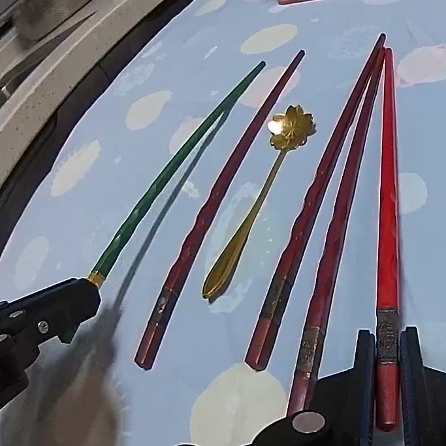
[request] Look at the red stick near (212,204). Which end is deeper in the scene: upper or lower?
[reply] upper
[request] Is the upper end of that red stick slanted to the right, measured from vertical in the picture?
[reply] yes
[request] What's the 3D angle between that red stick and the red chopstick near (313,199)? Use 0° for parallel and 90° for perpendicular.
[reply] 1 deg
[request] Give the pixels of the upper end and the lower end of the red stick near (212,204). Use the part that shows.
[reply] (303,50) and (142,367)
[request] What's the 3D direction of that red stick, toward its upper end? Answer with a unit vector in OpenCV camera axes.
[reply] (0.39, -0.81, 0.43)
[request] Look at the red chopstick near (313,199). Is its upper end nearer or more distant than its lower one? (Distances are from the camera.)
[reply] more distant
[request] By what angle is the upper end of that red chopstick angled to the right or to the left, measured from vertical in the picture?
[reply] right by 21 deg
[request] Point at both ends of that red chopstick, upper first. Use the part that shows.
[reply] (383,34) and (253,368)
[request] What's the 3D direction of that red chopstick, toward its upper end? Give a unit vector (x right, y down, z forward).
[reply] (0.40, -0.80, 0.44)
